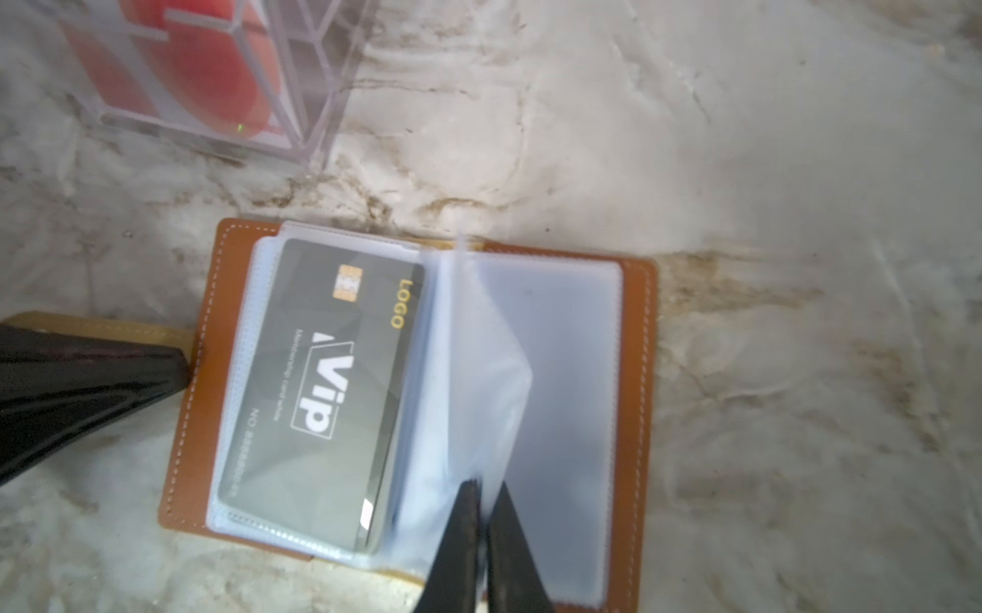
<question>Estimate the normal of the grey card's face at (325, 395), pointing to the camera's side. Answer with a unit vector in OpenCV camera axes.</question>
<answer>(-0.10, -0.12, -0.99)</answer>
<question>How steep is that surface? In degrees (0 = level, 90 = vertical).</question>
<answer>1 deg</answer>
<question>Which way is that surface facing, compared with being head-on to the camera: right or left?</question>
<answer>Left</answer>
